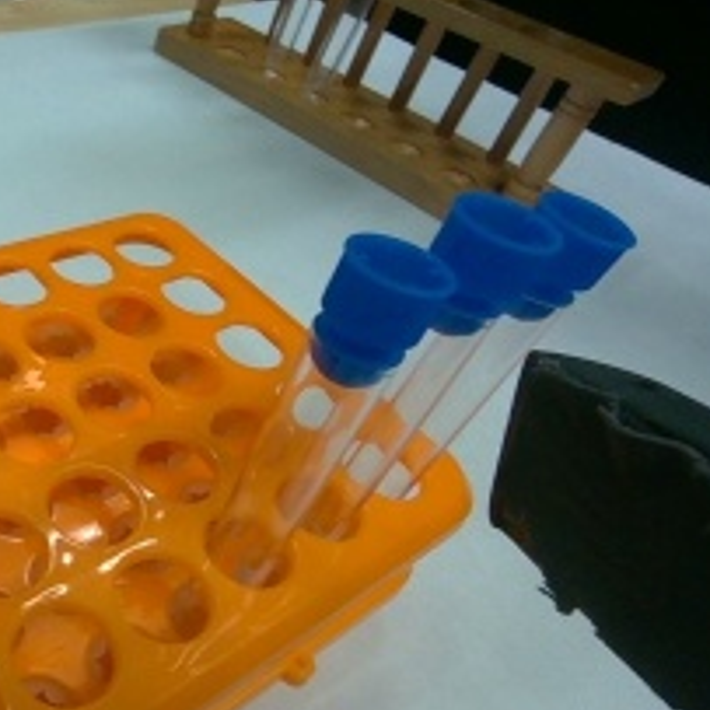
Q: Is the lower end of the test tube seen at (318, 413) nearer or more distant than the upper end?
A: more distant
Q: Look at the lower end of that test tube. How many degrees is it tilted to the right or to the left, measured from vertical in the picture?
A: left by 28°
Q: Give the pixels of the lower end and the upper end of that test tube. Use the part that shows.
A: (230, 576) and (407, 244)
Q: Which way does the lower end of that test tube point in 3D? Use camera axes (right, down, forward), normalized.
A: x=-0.36, y=0.72, z=0.59
